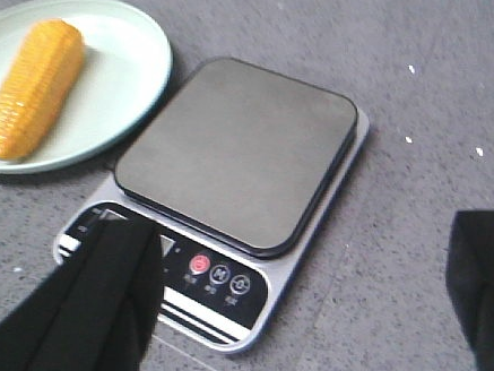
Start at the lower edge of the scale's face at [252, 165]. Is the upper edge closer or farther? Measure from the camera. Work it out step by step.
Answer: Normal (right, down, forward): [-0.08, -0.54, -0.84]
Result: farther
